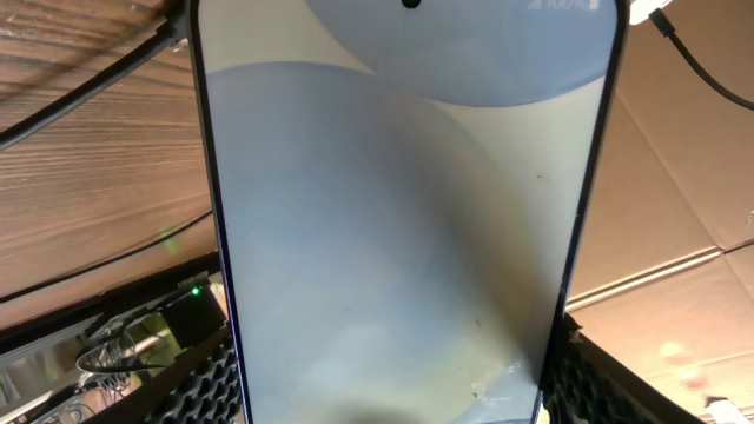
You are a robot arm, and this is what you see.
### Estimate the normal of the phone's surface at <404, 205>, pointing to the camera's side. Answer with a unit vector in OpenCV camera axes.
x=-0.01, y=0.35, z=-0.94

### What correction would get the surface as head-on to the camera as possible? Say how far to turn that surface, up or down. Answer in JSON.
{"turn": "up", "degrees": 19}

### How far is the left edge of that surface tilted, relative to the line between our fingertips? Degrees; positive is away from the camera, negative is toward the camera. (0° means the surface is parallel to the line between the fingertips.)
0

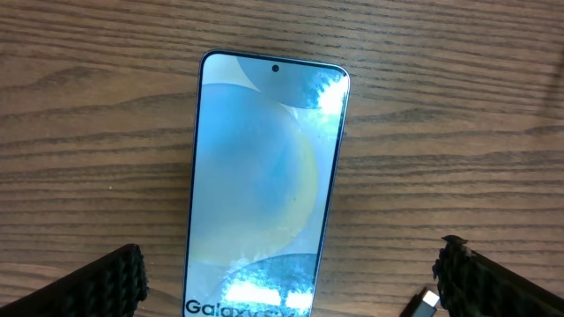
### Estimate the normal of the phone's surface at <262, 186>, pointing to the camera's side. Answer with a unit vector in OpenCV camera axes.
x=-0.01, y=0.19, z=-0.98

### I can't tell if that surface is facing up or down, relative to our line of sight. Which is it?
down

